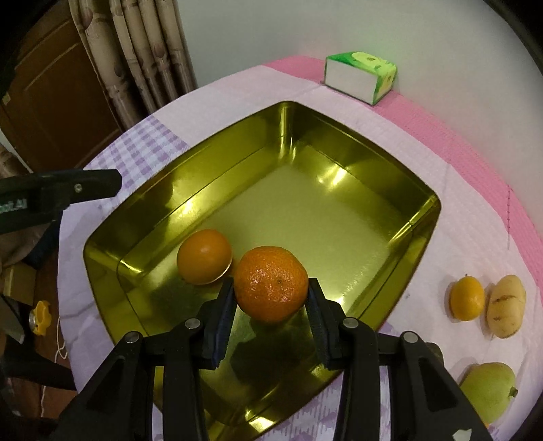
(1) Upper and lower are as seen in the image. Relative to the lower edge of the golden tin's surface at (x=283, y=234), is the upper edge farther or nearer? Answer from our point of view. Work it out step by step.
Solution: Normal (right, down, forward): [-0.03, -0.48, -0.88]
Result: farther
